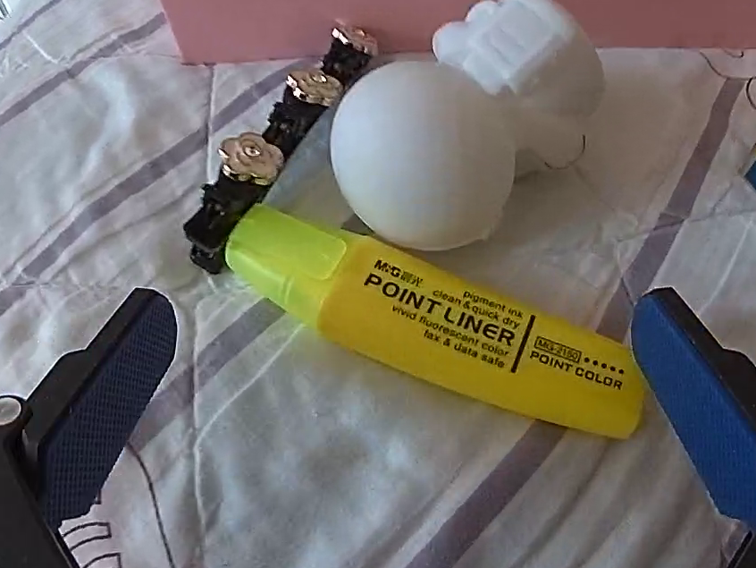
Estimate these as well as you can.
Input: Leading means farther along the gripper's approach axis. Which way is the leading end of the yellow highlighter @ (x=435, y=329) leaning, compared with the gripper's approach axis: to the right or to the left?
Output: Left.
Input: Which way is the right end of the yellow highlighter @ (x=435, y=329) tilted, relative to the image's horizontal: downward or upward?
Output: Down.
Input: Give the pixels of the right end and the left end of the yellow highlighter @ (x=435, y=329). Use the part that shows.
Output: (x=645, y=406) and (x=232, y=233)
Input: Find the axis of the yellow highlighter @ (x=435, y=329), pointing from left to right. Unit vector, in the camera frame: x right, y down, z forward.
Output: x=0.89, y=0.40, z=-0.21
